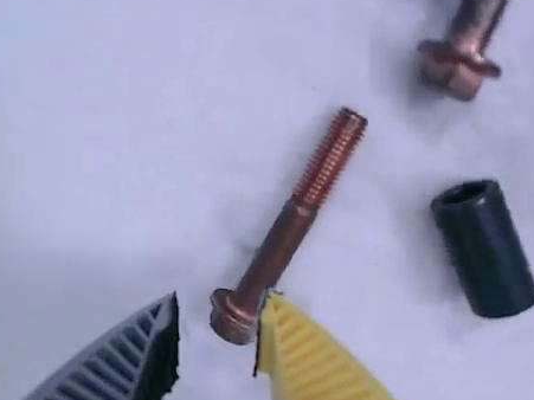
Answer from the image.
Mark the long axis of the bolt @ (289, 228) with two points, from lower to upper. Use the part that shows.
(221, 338) and (359, 114)
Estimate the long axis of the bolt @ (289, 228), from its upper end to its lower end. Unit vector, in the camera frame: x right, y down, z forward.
(-0.49, 0.84, 0.21)
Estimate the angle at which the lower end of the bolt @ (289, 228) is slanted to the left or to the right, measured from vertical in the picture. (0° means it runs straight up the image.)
32° left
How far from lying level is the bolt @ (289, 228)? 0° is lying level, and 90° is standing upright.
4°
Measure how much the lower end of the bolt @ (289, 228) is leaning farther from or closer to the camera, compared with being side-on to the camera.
14° farther
